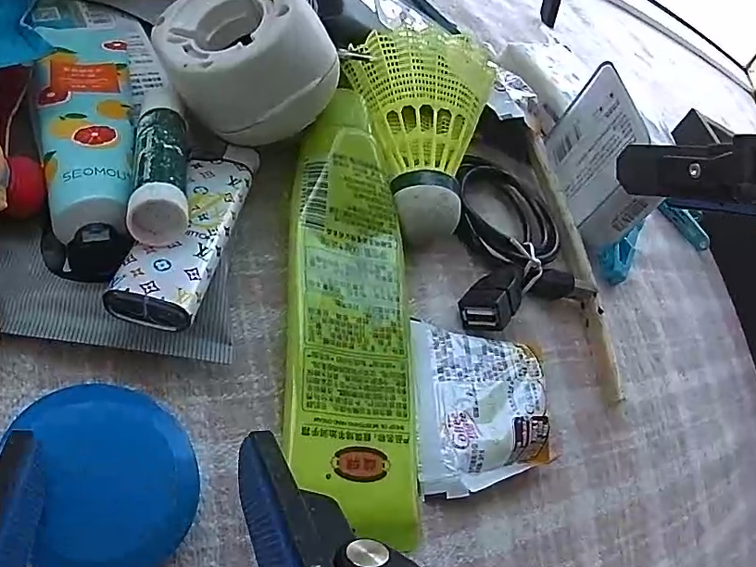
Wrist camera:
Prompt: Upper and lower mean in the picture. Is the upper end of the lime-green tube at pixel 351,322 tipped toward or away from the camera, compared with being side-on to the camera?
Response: away

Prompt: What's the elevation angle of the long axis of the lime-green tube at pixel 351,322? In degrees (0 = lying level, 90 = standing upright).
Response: 8 deg

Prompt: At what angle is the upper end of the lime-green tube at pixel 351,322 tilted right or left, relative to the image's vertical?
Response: left by 3 deg

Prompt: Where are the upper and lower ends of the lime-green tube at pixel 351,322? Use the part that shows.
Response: 325,91 and 354,554

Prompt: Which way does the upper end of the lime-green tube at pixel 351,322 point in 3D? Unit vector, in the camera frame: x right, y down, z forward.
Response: x=-0.09, y=-0.92, z=0.38

